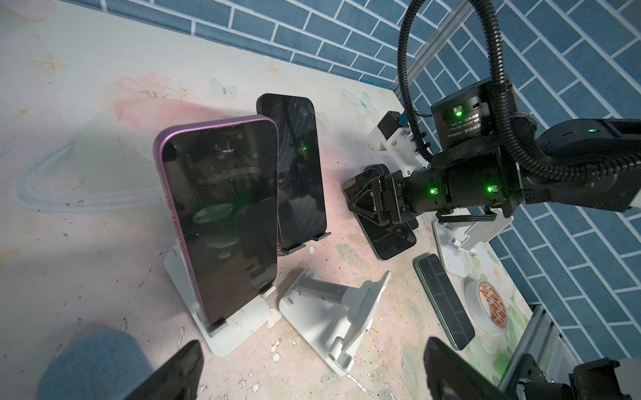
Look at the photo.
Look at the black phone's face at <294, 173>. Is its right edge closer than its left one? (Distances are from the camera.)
no

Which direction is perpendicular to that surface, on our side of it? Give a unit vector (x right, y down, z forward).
[0.68, 0.03, -0.73]

